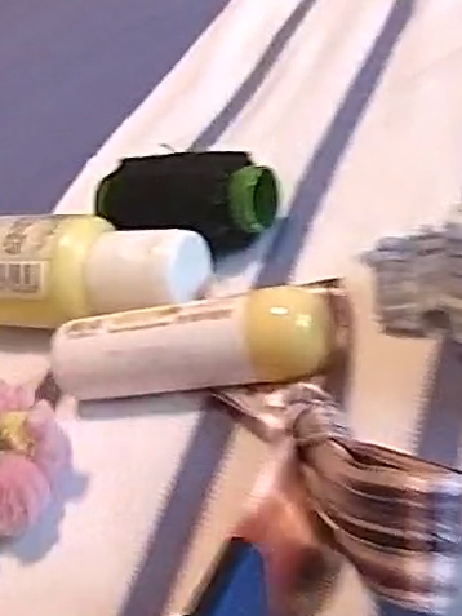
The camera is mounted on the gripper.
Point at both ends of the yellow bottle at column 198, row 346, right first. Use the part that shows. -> column 347, row 328 and column 50, row 364
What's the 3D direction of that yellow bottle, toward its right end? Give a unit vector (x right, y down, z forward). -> x=0.93, y=-0.12, z=-0.35
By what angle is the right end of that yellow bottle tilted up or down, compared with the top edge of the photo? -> 7 deg up.
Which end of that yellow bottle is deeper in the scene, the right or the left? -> The left end.
